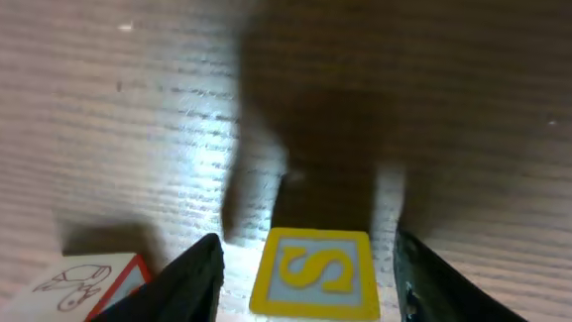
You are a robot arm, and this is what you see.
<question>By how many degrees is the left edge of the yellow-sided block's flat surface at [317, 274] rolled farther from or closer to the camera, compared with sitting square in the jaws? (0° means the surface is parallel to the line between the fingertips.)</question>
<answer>2 deg farther</answer>
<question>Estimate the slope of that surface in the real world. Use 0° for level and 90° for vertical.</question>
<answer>79 deg</answer>
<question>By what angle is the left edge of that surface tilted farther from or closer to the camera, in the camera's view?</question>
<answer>0 deg</answer>
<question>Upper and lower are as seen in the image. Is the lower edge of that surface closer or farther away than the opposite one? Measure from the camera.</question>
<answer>Closer</answer>
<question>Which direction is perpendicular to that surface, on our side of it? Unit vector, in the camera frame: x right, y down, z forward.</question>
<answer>x=-0.06, y=-0.80, z=-0.60</answer>
